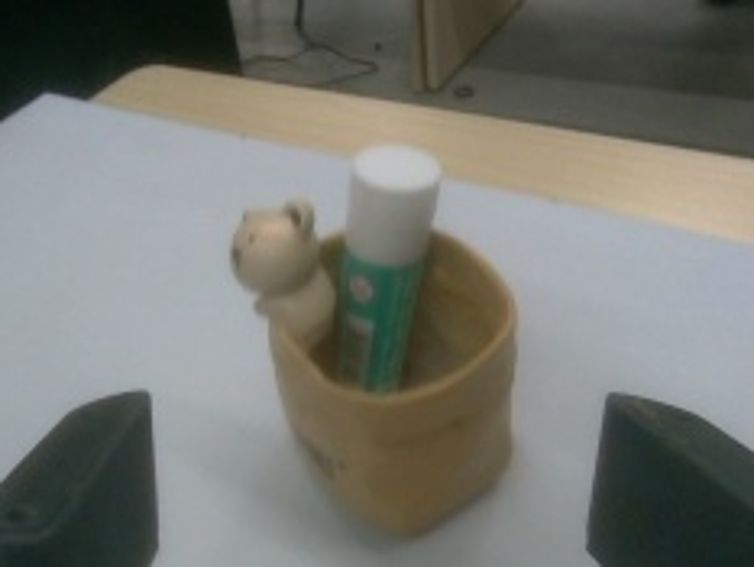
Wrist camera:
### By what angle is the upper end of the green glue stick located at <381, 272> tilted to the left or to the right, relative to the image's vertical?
9° right.

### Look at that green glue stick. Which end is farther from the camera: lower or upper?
Lower.

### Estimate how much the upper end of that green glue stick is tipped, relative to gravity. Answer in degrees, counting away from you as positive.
5

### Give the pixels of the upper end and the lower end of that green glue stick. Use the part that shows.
<400, 148> and <363, 389>

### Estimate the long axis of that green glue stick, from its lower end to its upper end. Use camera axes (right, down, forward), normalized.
[0.12, -0.81, -0.57]

